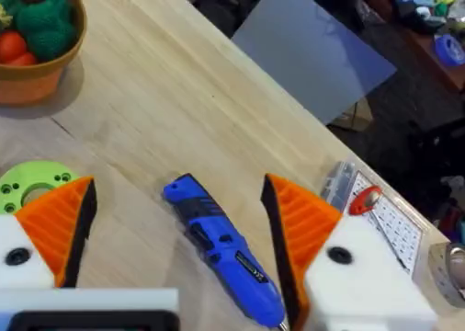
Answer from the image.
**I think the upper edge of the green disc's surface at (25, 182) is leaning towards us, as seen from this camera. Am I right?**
No.

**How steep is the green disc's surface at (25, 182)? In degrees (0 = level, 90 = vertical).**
3 degrees.

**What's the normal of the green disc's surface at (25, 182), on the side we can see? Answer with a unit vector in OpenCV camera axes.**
x=0.52, y=-0.37, z=-0.77

